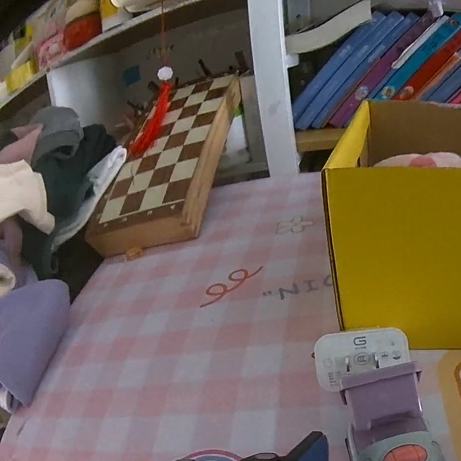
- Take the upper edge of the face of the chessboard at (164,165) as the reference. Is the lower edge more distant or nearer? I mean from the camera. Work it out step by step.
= Normal (right, down, forward): [-0.35, -0.58, -0.74]
Result: nearer
